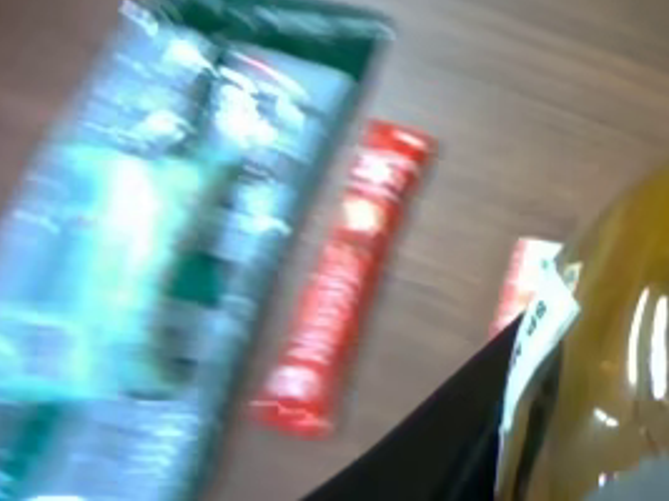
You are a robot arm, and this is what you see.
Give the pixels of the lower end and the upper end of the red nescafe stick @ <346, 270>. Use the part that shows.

<283, 433> and <401, 126>

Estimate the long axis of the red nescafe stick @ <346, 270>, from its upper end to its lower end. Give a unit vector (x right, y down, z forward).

(-0.31, 0.95, -0.04)

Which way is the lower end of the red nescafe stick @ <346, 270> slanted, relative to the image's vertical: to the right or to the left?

Left.

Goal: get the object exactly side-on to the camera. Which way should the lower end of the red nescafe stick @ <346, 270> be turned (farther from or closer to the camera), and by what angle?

Turn it farther from the camera by 1°.

